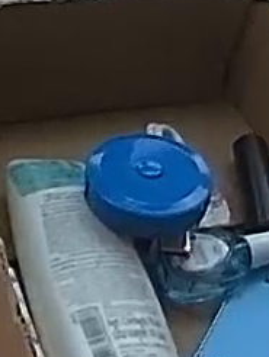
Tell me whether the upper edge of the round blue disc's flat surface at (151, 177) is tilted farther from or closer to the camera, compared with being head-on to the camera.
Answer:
Farther
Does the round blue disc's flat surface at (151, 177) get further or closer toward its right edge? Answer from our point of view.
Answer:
Further
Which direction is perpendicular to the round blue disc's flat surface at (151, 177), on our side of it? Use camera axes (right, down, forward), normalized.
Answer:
(0.12, -0.73, -0.67)
